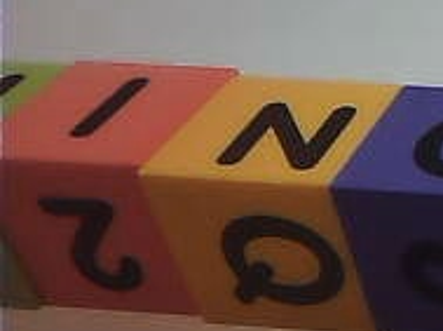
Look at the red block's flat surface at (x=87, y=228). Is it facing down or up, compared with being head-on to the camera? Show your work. Normal (right, down, forward): (-0.46, 0.56, -0.68)
Result: Down
